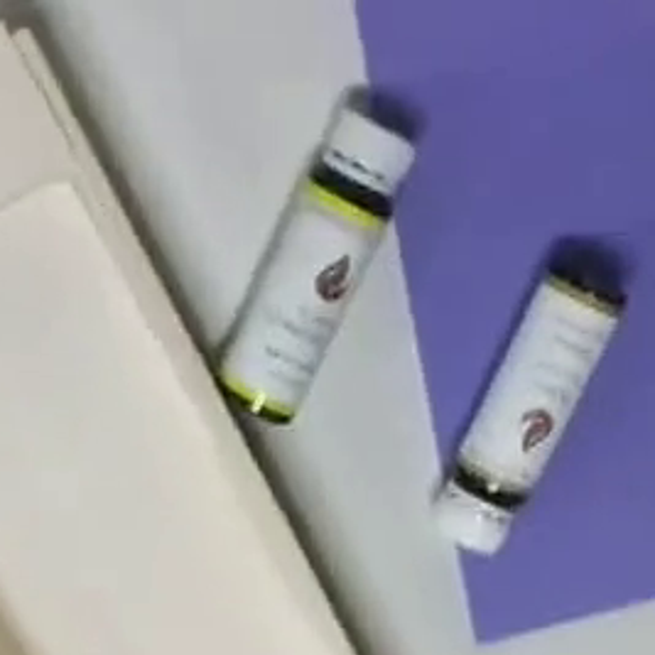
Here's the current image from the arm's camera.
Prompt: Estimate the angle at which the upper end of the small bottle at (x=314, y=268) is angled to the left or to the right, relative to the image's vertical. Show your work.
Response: Ends: upper (x=387, y=118); lower (x=245, y=410)
Result: 26 degrees to the right.

